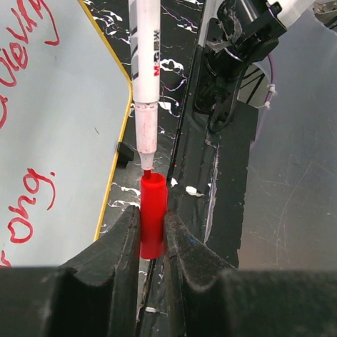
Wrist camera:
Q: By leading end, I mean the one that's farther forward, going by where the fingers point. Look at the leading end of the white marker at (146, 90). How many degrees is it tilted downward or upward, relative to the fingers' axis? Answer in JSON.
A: {"direction": "up", "degrees": 70}
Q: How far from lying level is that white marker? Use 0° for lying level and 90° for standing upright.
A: 46°
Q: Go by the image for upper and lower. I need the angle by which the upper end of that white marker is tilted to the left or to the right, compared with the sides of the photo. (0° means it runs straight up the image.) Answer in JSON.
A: {"direction": "left", "degrees": 1}
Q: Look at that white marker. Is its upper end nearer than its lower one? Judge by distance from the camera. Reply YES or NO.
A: YES
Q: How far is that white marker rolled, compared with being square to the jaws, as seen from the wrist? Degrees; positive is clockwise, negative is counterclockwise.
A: 0
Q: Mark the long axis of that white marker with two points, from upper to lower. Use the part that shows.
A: (144, 0) and (147, 170)
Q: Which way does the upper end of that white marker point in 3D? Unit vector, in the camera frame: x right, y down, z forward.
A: (0.02, -0.87, -0.49)
